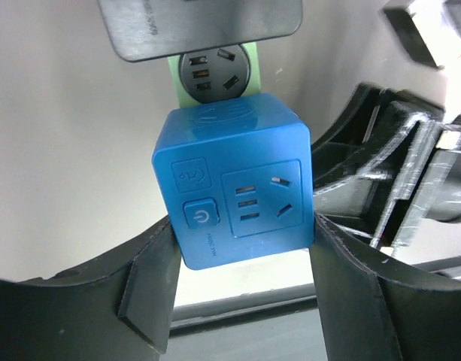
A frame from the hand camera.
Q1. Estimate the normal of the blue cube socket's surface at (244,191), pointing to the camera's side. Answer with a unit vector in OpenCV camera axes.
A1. [0.06, 0.37, -0.93]

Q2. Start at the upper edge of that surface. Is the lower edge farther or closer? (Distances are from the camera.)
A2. Farther.

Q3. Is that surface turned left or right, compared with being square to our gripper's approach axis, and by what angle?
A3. Right by 8°.

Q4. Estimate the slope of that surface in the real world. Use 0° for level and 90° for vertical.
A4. 12°.

